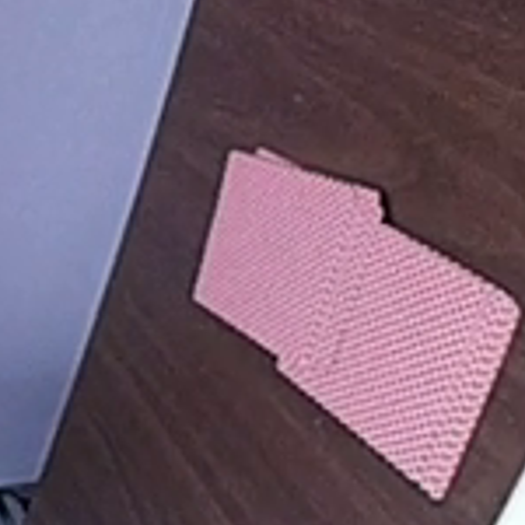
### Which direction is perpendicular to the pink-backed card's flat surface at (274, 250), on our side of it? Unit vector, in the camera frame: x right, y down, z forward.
(-0.80, -0.19, -0.57)

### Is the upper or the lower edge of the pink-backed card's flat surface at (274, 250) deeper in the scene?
upper

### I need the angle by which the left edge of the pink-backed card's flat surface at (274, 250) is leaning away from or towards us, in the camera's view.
away by 54 deg

